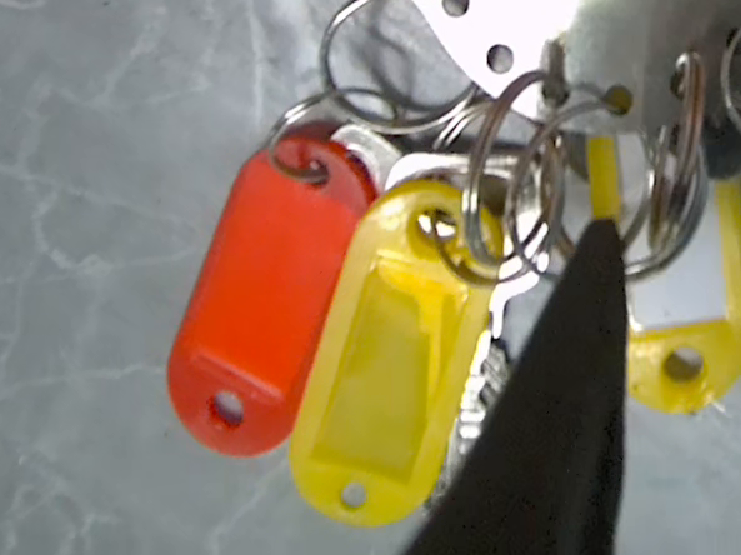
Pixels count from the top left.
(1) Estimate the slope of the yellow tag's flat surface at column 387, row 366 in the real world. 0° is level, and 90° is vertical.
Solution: 6°.
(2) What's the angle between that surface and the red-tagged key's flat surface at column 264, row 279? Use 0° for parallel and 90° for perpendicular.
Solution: 5°.
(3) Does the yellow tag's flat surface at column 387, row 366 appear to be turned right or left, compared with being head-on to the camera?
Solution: Left.
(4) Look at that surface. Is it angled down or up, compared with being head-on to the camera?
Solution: Down.
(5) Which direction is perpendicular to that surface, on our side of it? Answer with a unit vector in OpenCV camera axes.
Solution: (-0.33, 0.42, -0.85)
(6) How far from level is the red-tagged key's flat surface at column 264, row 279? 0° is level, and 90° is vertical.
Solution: 3°.
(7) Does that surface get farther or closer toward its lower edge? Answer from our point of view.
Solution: Farther.
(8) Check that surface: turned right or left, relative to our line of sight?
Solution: Left.
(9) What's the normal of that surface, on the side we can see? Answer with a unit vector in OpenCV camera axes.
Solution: (-0.39, 0.45, -0.81)
